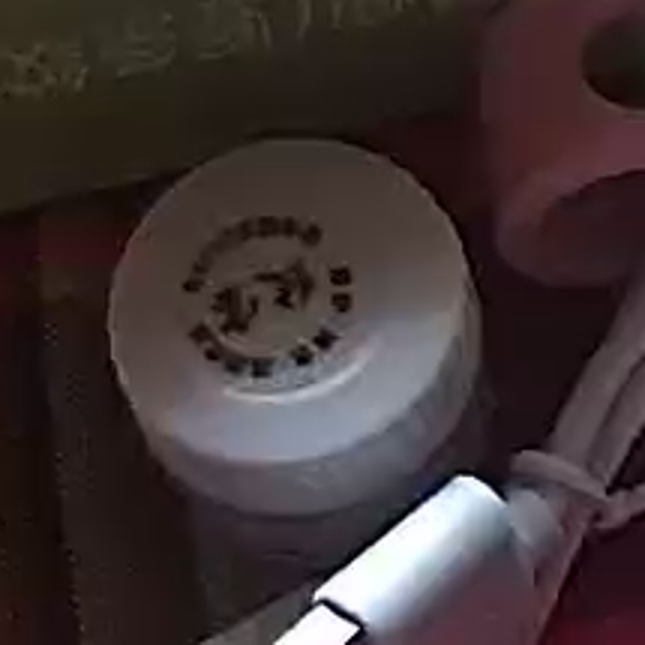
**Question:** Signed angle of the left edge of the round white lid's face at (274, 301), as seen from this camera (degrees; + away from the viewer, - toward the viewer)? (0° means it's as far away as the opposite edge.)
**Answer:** 13

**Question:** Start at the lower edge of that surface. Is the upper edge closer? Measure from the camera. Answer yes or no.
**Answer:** No.

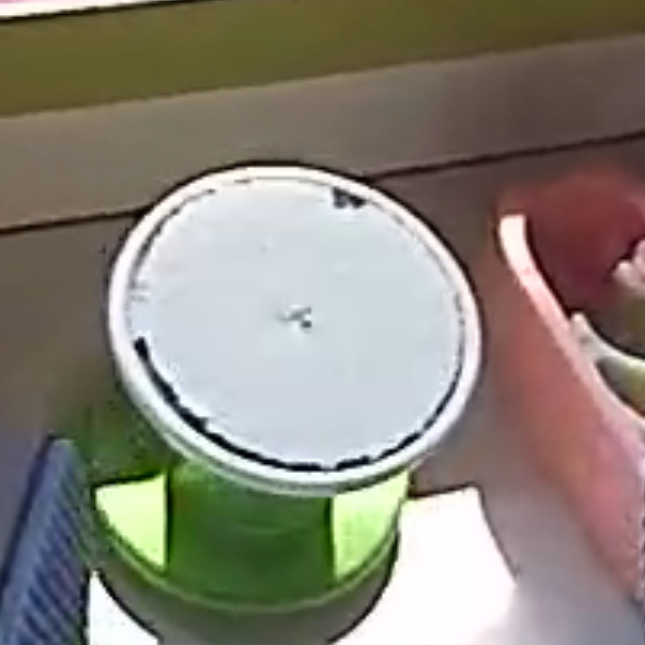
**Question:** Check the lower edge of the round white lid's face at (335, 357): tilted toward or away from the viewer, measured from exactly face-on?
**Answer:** Toward.

